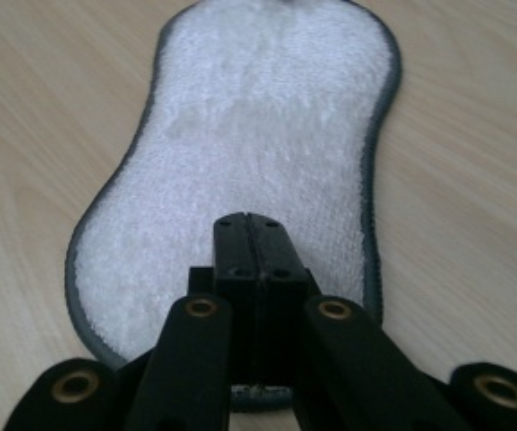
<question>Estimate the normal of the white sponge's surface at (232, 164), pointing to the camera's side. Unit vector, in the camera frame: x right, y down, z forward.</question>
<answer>x=-0.02, y=-0.40, z=-0.92</answer>
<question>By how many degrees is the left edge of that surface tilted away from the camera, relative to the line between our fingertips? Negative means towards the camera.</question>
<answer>8</answer>
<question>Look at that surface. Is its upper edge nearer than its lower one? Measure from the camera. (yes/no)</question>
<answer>no</answer>
